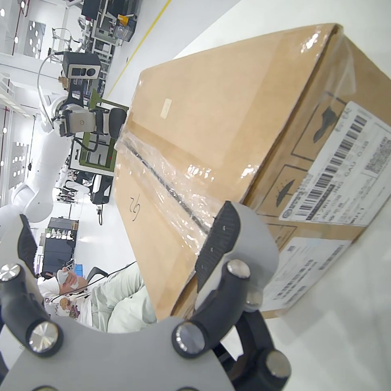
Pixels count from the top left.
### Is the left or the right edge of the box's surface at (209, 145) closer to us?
the right edge

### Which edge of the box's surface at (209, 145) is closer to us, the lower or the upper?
the lower edge

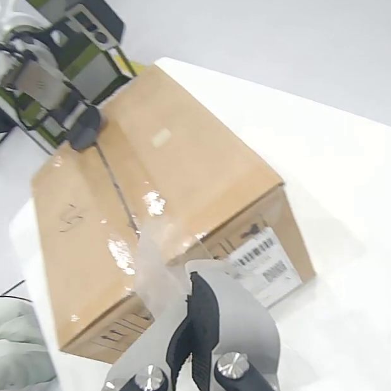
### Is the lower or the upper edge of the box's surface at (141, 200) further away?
the upper edge

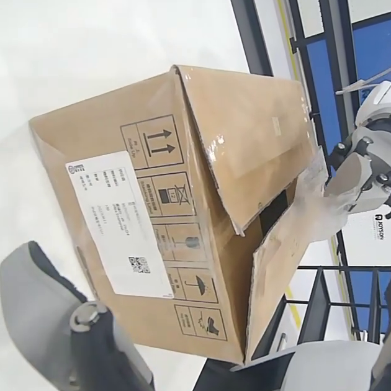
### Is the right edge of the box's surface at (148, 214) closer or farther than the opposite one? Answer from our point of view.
closer

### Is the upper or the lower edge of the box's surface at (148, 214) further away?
the lower edge

